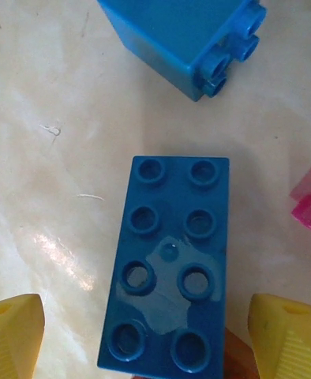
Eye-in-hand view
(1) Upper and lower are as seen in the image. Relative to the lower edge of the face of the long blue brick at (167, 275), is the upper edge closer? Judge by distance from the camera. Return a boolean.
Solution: false
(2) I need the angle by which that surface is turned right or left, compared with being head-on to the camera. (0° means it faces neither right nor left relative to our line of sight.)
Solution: left by 4 degrees
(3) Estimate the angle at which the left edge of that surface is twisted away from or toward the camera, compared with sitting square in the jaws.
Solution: away from the camera by 8 degrees
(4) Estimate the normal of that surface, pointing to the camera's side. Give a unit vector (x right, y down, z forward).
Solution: x=-0.10, y=-0.46, z=-0.88
